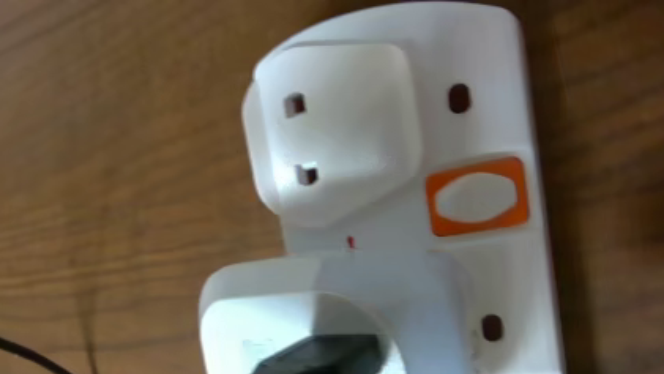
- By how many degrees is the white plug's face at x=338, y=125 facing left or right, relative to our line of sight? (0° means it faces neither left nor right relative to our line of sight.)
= 26° left
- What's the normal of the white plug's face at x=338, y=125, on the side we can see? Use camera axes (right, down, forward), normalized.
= (-0.45, 0.05, -0.89)
